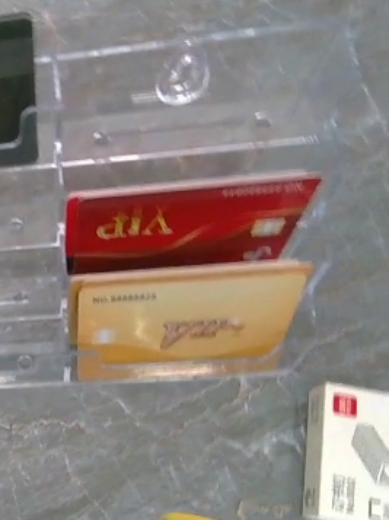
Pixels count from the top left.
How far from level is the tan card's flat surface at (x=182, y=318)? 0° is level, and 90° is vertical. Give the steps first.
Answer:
Normal (right, down, forward): [0.23, 0.63, -0.74]
Up: [0.22, -0.44, -0.87]
Result: 65 degrees
